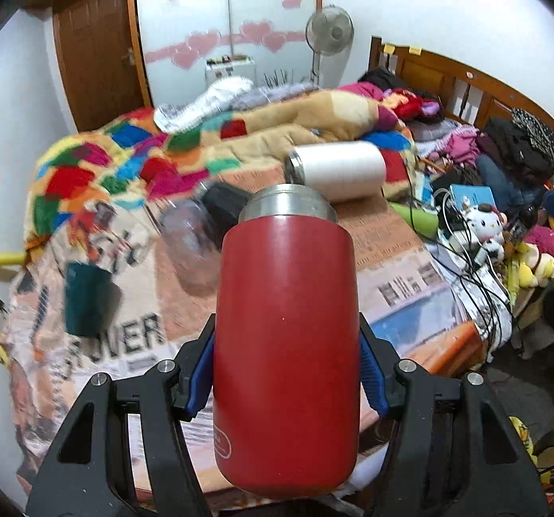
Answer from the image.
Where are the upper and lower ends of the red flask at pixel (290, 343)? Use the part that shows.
(288, 184) and (291, 497)
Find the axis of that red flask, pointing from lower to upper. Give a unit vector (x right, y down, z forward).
[0.01, -0.93, 0.36]
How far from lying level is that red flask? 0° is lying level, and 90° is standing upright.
13 degrees
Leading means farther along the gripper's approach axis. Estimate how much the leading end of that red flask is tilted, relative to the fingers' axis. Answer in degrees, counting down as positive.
-53
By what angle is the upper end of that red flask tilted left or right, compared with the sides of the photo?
1 degree left
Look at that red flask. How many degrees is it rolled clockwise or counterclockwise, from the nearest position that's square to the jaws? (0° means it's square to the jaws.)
1 degree counterclockwise
